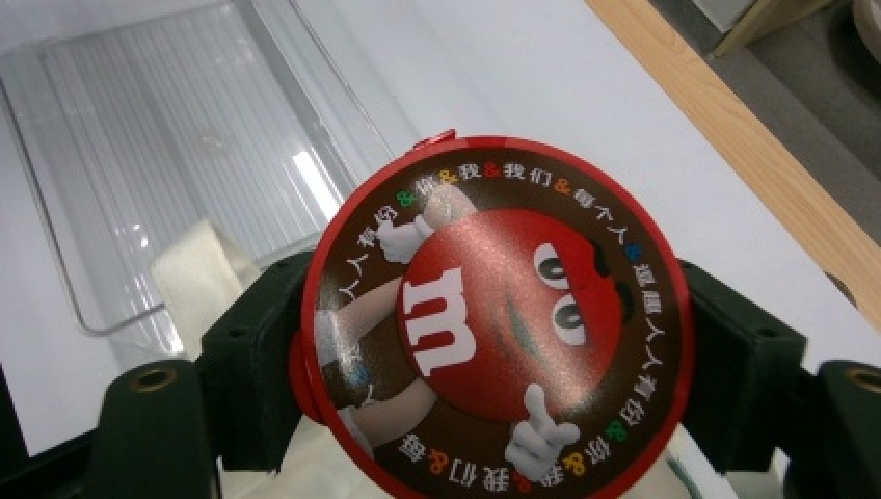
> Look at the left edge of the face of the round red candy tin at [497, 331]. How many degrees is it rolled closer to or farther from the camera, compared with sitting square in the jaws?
closer by 1 deg
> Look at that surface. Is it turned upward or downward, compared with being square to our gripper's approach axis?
up
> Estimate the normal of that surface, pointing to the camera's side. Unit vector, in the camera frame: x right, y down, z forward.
[0.03, -0.21, -0.98]
